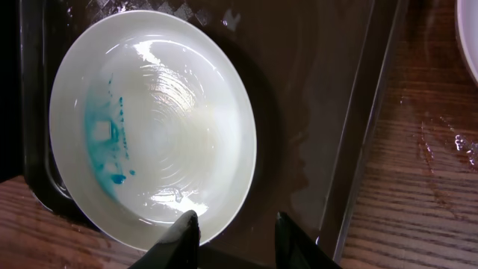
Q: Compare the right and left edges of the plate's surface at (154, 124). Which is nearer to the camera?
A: The right edge
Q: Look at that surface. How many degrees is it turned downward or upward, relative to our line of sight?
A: 8 deg downward
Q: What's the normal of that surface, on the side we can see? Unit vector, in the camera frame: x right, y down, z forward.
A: x=-0.28, y=0.15, z=-0.95
